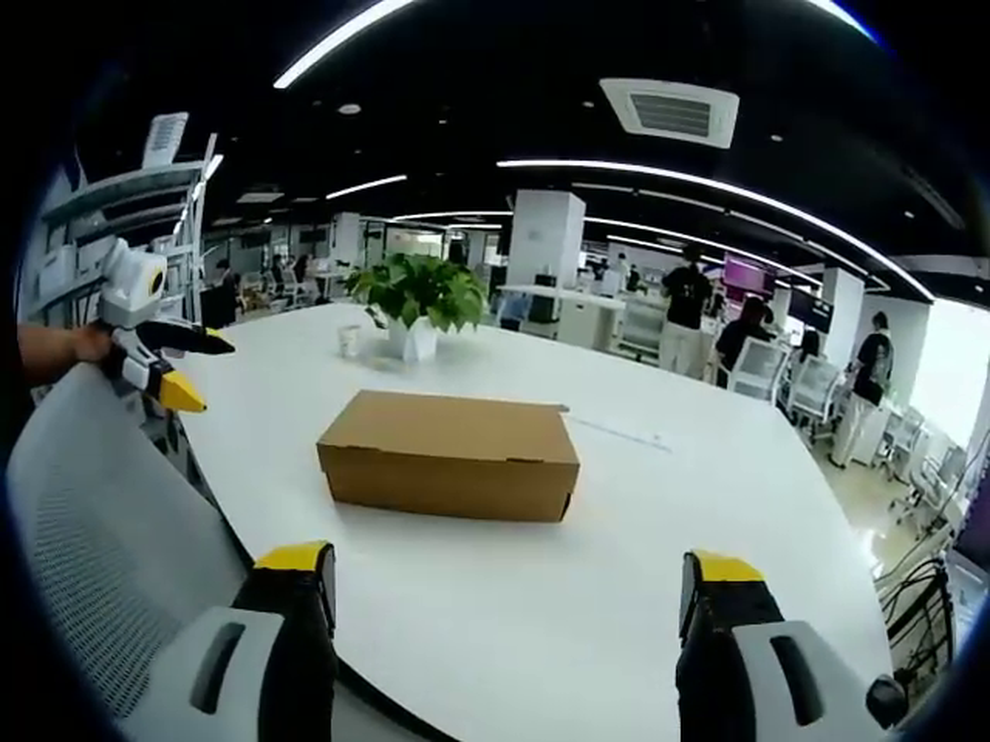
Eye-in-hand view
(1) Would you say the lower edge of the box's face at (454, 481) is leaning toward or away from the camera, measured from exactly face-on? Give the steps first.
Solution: Normal (right, down, forward): [0.00, 0.35, -0.94]
Result: Away
